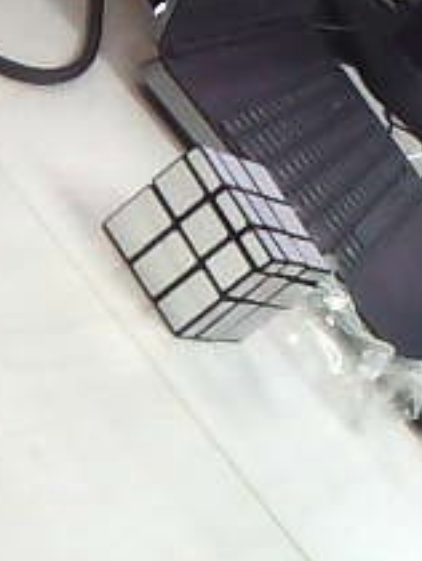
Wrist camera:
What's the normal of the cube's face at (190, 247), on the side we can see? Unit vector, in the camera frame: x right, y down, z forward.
[-0.51, -0.10, -0.86]
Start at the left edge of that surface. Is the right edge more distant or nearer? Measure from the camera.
nearer
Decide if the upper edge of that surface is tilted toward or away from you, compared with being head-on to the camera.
away
